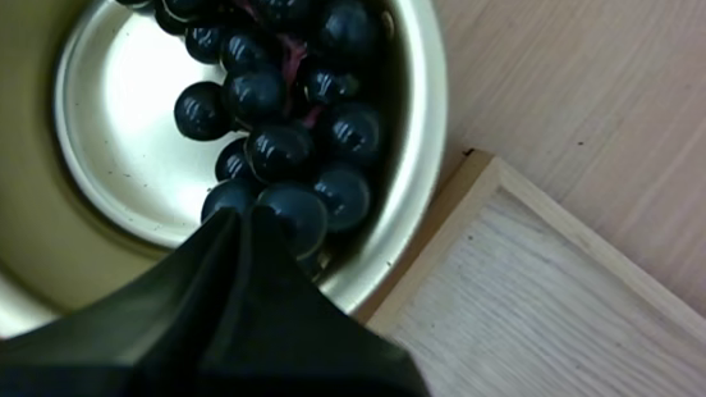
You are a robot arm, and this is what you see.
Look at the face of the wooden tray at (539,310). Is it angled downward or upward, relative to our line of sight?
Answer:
Down.
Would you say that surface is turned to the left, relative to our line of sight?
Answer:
No.
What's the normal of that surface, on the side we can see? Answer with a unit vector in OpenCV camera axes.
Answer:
(0.08, 0.18, -0.98)
